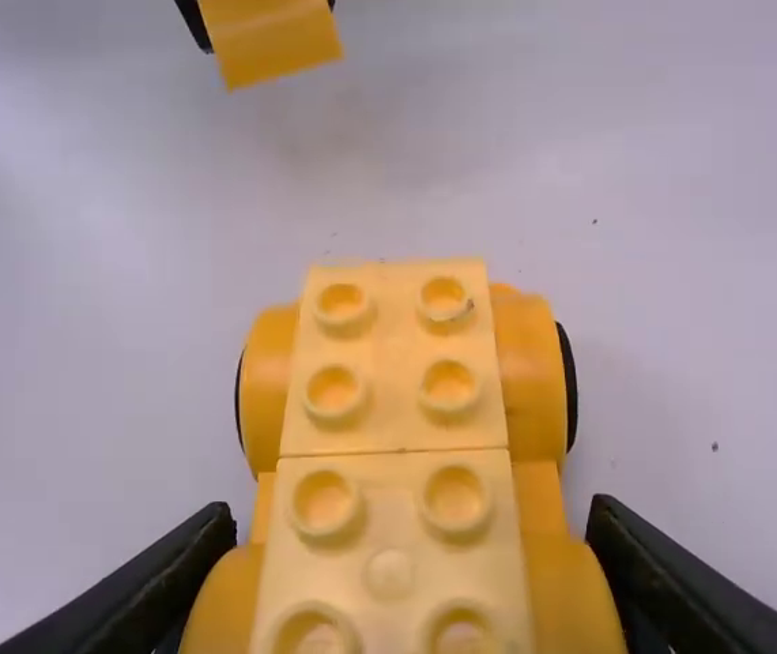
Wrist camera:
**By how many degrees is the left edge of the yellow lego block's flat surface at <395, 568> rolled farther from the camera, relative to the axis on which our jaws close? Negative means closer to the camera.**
2

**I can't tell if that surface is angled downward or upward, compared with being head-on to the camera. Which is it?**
upward

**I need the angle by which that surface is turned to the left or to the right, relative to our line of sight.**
to the left by 4 degrees

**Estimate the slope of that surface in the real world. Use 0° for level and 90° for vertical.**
3 degrees

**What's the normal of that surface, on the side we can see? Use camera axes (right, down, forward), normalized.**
x=-0.08, y=-0.59, z=-0.80

